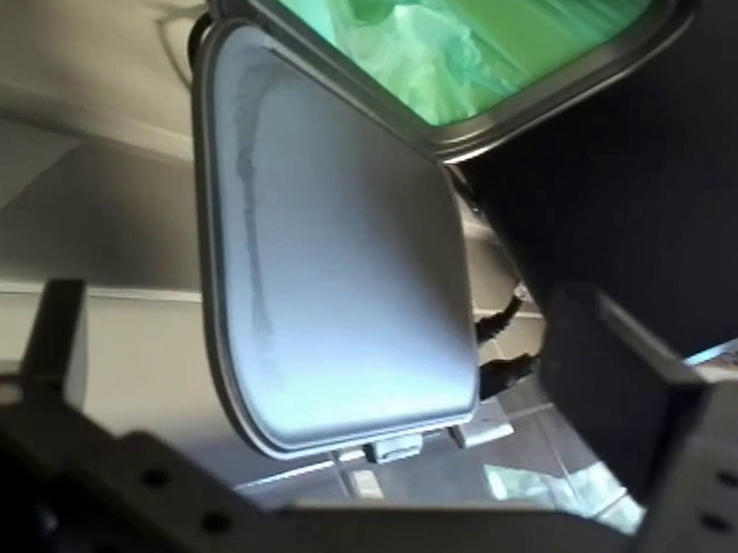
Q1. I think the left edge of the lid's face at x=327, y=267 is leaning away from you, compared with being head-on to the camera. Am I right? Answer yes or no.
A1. no

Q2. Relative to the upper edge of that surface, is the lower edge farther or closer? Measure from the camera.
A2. closer

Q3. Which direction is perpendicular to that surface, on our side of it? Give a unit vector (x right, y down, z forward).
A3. (0.93, -0.13, -0.34)

